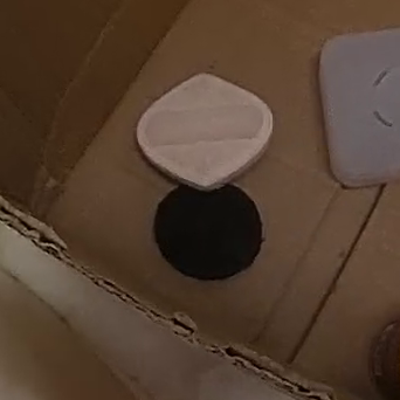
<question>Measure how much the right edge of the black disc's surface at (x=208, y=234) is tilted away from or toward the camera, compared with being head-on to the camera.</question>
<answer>1 degree away from the camera</answer>
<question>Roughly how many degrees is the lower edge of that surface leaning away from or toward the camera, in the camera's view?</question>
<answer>6 degrees toward the camera</answer>
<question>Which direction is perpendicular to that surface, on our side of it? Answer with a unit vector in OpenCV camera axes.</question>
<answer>x=0.01, y=-0.14, z=-0.99</answer>
